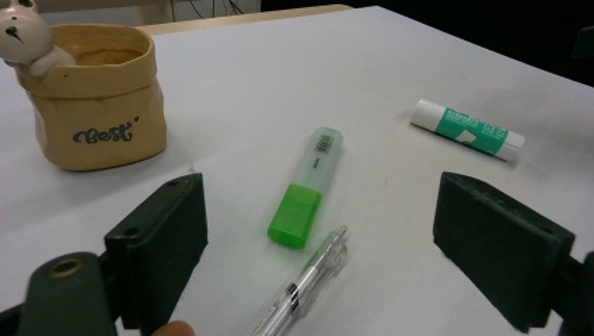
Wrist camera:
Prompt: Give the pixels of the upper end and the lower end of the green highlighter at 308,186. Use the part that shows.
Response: 332,129 and 283,245

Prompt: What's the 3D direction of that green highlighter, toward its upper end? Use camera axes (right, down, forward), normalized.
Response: x=0.30, y=-0.62, z=0.73

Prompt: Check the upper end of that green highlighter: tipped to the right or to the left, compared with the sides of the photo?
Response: Right.

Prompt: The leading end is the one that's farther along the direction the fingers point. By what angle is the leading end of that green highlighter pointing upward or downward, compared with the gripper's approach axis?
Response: Up by 23 degrees.

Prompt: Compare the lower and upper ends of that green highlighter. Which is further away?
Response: Upper.

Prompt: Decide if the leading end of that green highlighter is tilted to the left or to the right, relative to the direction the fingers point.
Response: Right.

